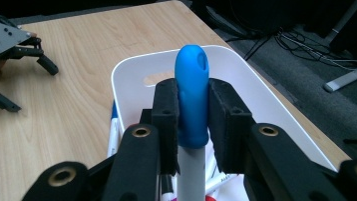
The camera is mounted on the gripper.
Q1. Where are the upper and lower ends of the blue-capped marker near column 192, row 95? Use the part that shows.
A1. column 190, row 45 and column 195, row 147

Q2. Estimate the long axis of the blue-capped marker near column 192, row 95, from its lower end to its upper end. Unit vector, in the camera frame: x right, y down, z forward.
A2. (-0.05, -0.99, -0.13)

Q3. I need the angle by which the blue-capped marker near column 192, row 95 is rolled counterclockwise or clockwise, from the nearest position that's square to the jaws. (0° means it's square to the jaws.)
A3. 3 degrees CCW.

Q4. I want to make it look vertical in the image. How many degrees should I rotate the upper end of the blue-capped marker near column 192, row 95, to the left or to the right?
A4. Turn it 3 degrees right.

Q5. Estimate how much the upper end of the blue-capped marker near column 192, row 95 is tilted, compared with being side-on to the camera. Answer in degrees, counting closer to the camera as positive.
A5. 7

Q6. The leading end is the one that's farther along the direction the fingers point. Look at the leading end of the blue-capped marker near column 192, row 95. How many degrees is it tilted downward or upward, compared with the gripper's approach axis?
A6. 74 degrees up.

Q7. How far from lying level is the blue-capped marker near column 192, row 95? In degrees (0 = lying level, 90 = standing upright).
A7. 43 degrees.

